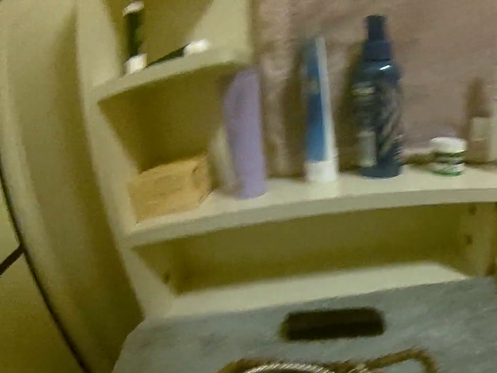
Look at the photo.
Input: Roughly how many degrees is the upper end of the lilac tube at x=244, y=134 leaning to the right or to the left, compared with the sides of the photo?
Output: 5° left.
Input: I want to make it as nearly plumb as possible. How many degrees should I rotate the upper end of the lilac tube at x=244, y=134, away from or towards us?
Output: Turn it 1° towards us.
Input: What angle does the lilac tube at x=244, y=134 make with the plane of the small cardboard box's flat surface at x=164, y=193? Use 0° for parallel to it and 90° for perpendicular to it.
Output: 6°.
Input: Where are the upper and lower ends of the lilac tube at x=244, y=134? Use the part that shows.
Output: x=240, y=70 and x=252, y=198
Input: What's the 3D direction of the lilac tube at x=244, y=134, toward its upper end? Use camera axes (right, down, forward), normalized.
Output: x=-0.15, y=-0.97, z=-0.21
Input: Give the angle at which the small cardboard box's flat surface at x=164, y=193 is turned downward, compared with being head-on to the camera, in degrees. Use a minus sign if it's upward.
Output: 8
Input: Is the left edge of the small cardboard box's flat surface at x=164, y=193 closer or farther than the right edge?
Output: Farther.
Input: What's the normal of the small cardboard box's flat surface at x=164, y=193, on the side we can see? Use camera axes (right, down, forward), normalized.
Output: x=-0.12, y=0.11, z=-0.99
